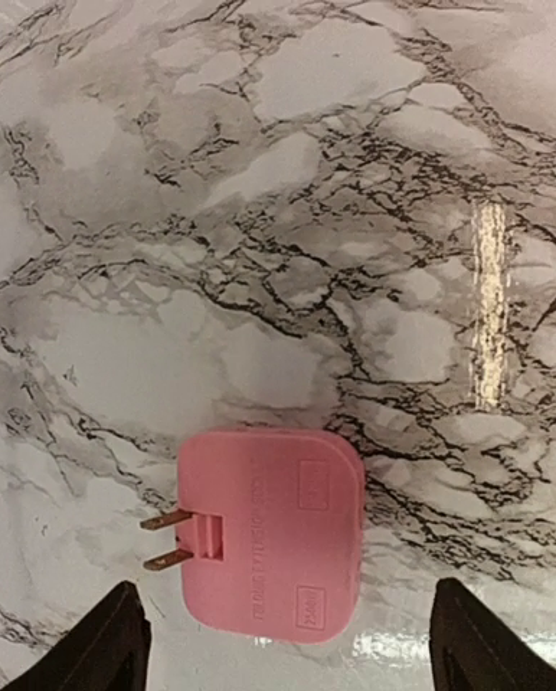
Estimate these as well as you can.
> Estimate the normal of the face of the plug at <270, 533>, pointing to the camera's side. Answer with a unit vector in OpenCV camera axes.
[-0.30, -0.02, -0.95]
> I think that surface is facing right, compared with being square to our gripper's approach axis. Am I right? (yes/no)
No
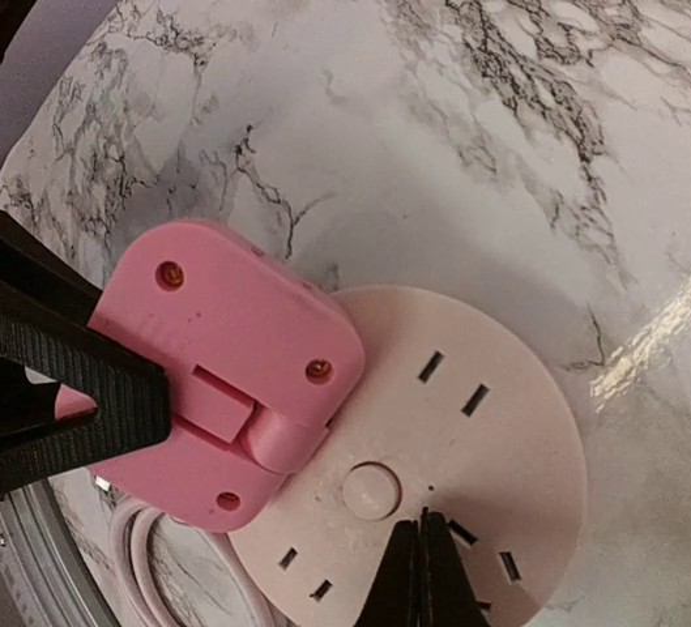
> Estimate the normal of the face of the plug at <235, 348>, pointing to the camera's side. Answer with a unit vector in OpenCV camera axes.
[0.15, 0.29, -0.95]
